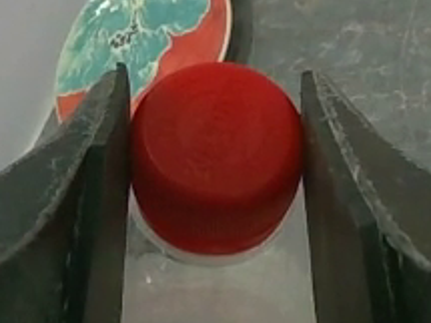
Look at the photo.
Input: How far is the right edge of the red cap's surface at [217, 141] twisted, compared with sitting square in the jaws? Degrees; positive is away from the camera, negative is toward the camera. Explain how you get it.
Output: Normal (right, down, forward): (0.04, -0.44, -0.90)
Line between the fingertips: (1.00, 0.00, -0.02)
Result: 3
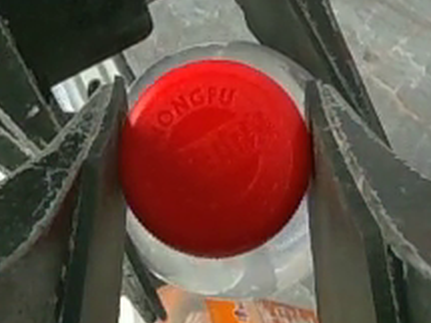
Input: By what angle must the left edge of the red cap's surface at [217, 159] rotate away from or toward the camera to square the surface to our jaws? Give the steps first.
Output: Normal (right, down, forward): (-0.04, -0.02, -1.00)
Line between the fingertips: (1.00, -0.01, -0.02)
Result: Turn it 1° toward the camera
